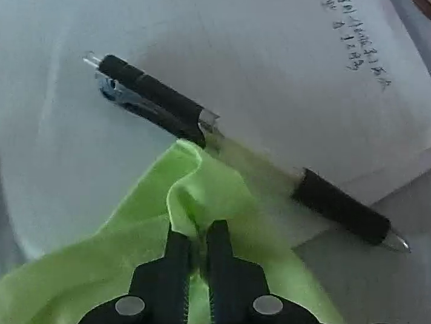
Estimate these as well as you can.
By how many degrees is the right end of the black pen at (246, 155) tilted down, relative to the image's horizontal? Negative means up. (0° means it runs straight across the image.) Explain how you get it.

Ends: right (409, 250); left (82, 61)
Result: 30

